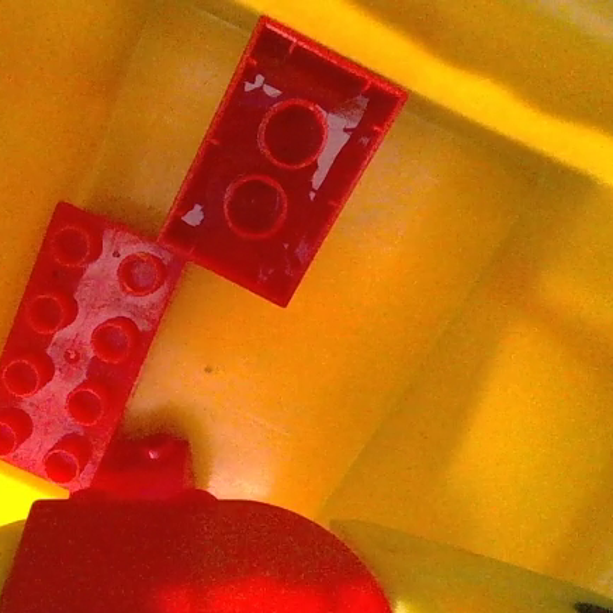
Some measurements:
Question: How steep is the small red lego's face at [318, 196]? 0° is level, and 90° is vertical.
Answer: 1 deg

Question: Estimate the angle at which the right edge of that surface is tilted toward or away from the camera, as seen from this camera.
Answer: away from the camera by 6 deg

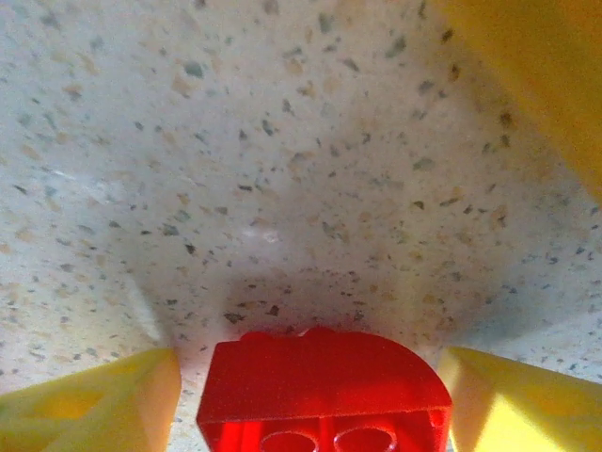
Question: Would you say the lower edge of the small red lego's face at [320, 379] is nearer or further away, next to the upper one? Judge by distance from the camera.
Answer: nearer

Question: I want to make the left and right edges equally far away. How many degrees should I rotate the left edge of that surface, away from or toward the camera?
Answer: turn it toward the camera by 4 deg

